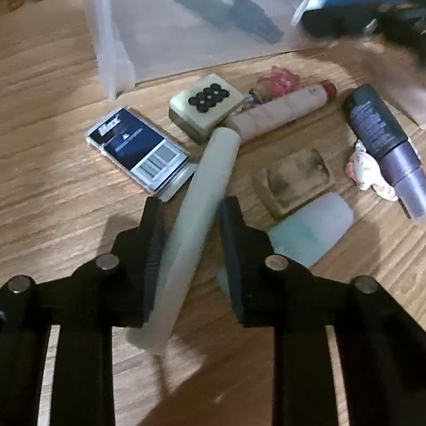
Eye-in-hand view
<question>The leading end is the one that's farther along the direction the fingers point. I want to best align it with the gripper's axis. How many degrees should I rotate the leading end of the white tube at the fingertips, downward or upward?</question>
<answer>Turn it 36 degrees downward</answer>
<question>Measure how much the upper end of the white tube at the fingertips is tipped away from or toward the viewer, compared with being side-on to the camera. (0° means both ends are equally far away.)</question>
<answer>20 degrees away from the viewer</answer>
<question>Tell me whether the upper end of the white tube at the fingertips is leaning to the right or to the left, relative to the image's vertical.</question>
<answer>To the right</answer>
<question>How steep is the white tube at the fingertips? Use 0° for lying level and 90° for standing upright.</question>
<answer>1 degree</answer>
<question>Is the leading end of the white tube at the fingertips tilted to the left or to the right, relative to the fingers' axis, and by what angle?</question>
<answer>22 degrees to the right</answer>
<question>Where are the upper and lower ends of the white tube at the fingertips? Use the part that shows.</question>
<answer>x=226, y=128 and x=147, y=351</answer>
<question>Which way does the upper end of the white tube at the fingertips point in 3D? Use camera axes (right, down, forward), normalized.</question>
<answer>x=0.27, y=-0.88, z=0.40</answer>
